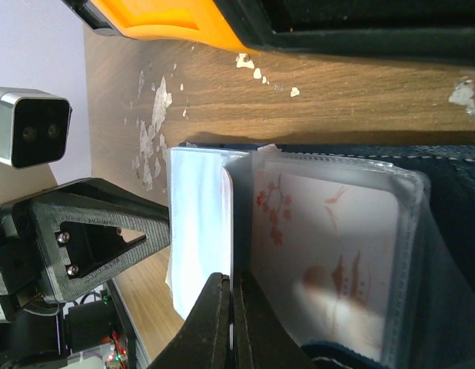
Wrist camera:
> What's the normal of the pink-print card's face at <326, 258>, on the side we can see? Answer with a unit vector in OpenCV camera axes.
(-0.85, 0.03, -0.53)
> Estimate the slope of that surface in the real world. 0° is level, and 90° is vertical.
2°
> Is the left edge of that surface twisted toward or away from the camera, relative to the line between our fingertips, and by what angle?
away from the camera by 59°
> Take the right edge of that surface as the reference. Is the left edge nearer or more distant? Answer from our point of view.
more distant
